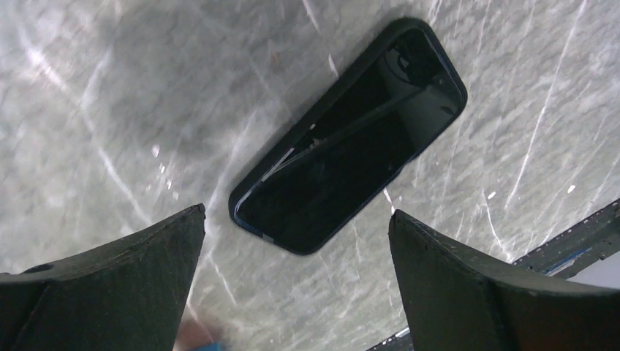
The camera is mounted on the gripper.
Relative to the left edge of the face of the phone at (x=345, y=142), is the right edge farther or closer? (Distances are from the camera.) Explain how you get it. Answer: Normal (right, down, forward): (0.31, 0.51, -0.80)
Result: Farther
